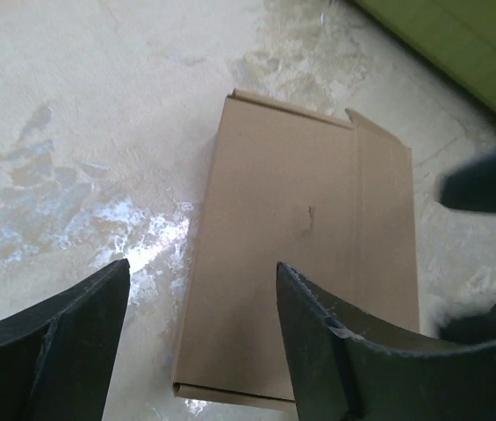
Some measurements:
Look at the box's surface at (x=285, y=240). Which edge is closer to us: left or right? left
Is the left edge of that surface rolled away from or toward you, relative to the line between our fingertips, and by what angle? toward by 11 degrees
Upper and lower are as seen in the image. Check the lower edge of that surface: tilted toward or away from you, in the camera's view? toward
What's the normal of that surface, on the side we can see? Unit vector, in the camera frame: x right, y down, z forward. [0.27, -0.31, -0.91]
